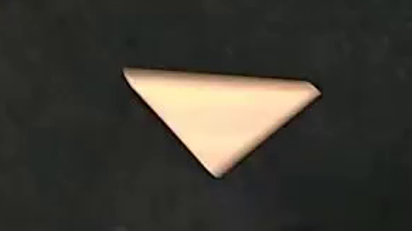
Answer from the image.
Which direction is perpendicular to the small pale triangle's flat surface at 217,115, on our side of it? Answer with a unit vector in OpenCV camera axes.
x=0.15, y=0.32, z=-0.94
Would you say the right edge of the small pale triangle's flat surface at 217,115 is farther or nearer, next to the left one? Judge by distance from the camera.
farther
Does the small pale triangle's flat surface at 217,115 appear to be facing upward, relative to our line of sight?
no
